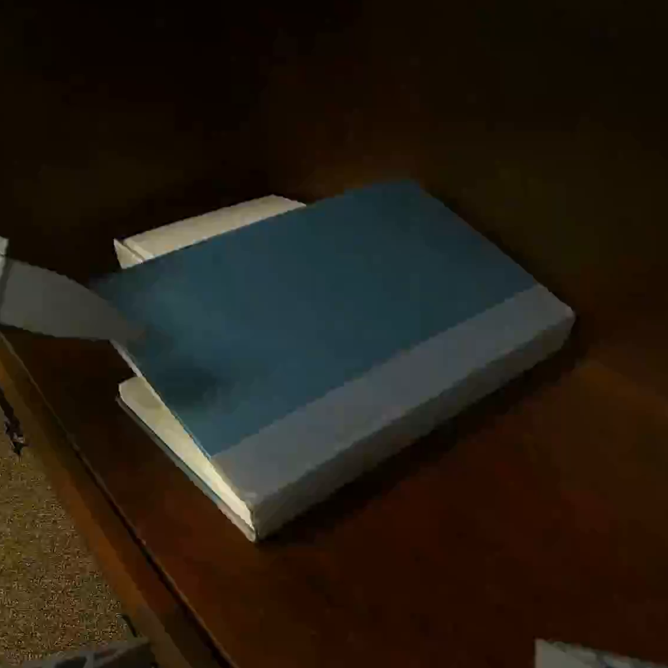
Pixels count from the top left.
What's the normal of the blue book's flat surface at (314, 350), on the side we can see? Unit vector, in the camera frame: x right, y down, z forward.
[0.13, -0.72, -0.69]
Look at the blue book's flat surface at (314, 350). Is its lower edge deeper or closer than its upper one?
Closer
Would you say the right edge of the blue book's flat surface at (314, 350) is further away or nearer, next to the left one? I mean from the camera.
Further away
